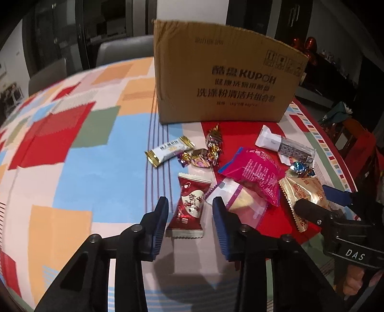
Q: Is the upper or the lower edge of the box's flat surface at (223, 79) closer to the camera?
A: upper
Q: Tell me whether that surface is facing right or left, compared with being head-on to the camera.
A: right
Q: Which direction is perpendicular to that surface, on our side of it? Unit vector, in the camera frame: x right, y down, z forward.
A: [0.18, 0.79, -0.58]
